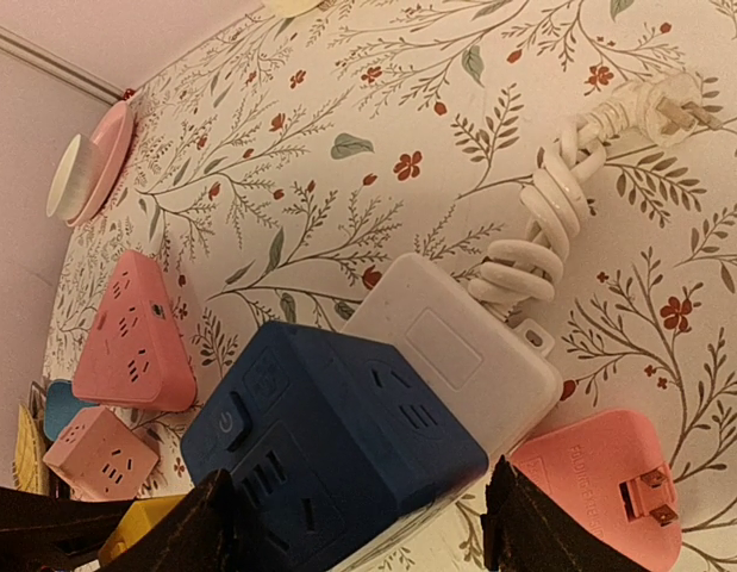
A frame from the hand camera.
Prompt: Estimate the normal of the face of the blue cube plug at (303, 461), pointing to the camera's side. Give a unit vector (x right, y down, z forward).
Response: x=-0.54, y=-0.23, z=-0.81

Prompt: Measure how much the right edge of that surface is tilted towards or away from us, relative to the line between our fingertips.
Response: towards us by 33 degrees

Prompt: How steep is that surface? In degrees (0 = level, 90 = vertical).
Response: 0 degrees

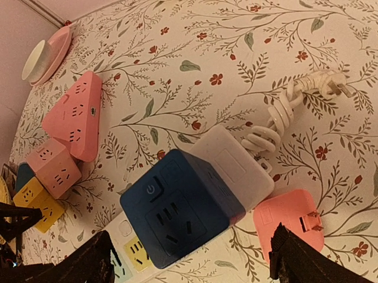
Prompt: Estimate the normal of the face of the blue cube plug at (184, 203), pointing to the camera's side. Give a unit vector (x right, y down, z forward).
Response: x=-0.40, y=-0.24, z=-0.88

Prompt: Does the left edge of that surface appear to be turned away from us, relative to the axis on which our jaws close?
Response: yes

